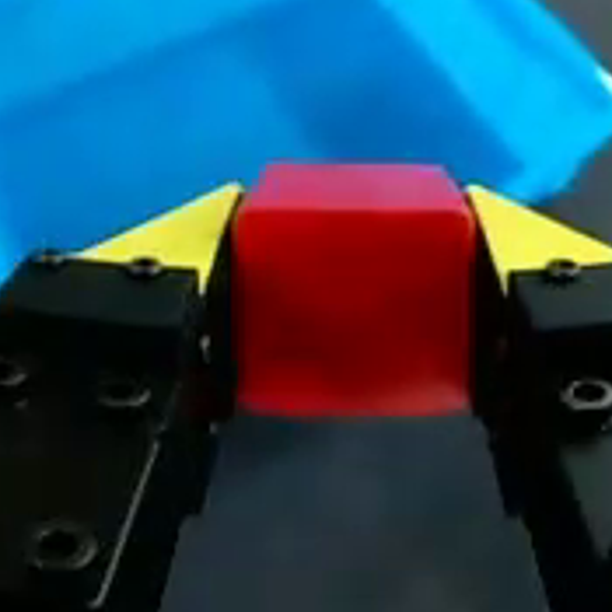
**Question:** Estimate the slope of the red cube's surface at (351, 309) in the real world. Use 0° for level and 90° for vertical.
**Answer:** 41°.

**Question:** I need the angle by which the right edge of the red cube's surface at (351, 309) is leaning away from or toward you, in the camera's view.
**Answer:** 0°.

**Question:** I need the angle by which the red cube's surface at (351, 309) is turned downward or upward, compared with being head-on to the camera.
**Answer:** 24° downward.

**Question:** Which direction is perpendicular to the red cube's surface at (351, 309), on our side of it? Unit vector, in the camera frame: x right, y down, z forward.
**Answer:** (-0.06, 0.39, -0.92)

